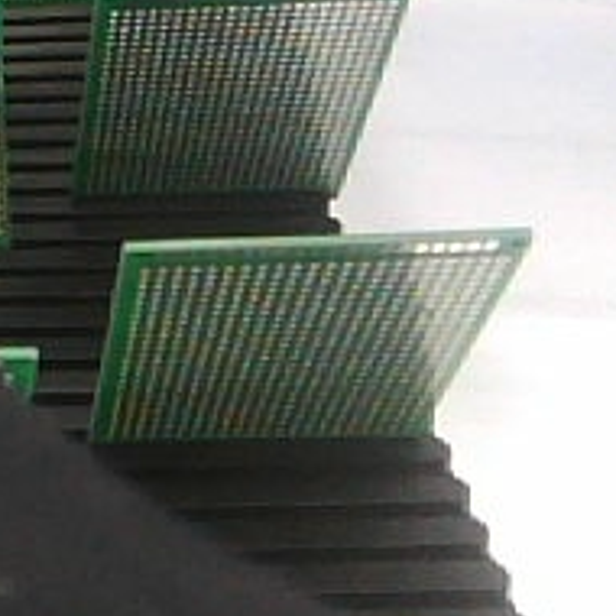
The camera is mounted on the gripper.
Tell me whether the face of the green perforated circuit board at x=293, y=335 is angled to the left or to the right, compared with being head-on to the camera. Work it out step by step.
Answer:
Normal (right, down, forward): x=0.25, y=0.86, z=-0.44
Result: to the right
